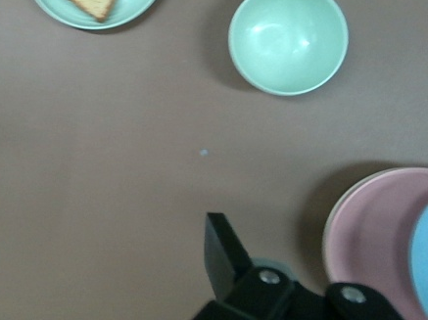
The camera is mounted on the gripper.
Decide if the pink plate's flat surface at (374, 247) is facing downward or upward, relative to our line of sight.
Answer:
down
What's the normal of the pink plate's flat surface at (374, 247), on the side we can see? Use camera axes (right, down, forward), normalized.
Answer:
(0.02, 0.20, -0.98)
